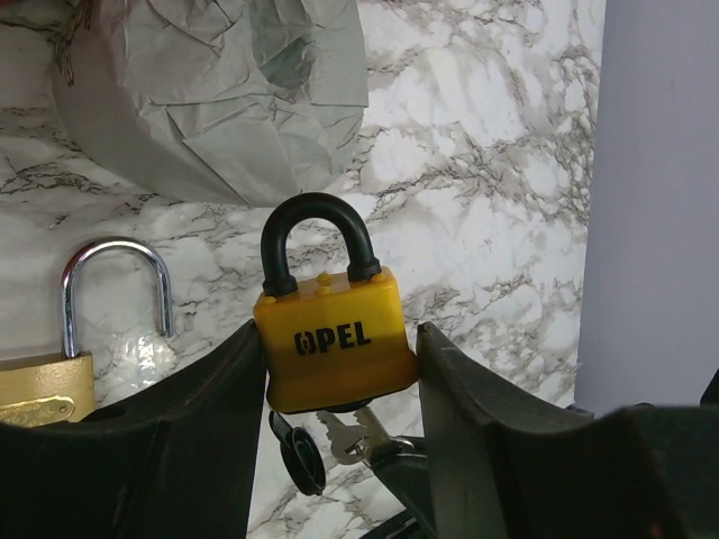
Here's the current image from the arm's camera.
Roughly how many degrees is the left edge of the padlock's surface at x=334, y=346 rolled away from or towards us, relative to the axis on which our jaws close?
4 deg towards
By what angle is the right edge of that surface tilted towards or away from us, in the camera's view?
1 deg away
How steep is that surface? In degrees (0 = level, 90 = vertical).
37 deg
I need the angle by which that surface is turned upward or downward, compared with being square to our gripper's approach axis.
40 deg up
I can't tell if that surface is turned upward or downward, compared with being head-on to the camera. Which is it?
Down
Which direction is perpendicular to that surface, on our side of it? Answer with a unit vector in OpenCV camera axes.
x=0.07, y=0.17, z=-0.98
